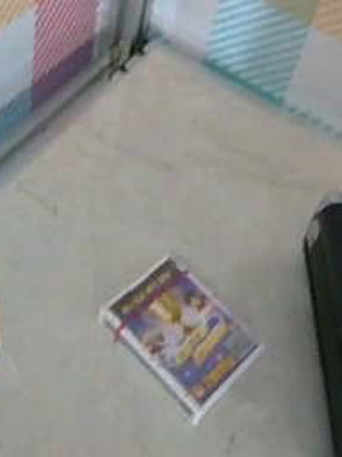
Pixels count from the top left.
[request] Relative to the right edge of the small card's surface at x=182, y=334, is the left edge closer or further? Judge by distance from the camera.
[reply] Closer.
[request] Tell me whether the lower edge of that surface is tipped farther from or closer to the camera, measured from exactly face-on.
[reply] Closer.
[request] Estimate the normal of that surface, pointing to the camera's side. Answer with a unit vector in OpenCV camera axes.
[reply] [0.14, -0.55, -0.82]
